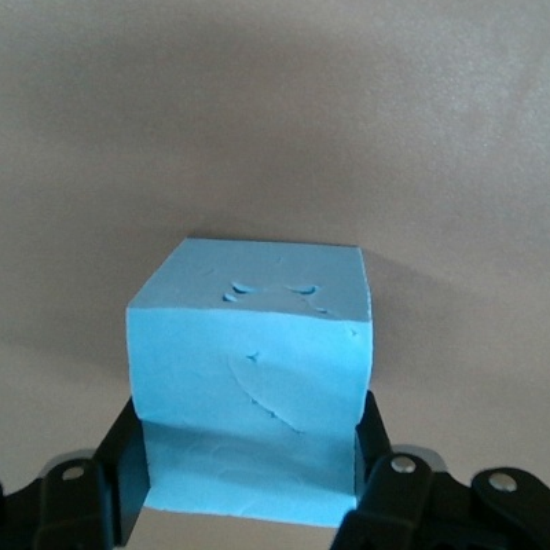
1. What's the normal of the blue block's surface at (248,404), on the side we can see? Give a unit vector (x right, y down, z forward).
(-0.08, 0.34, -0.94)
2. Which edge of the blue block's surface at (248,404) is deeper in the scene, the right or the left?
left
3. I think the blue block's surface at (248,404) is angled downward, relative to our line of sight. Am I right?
yes
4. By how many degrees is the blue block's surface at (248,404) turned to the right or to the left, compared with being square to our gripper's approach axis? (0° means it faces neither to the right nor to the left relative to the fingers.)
4° left
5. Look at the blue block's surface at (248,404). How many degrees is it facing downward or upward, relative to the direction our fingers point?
8° down
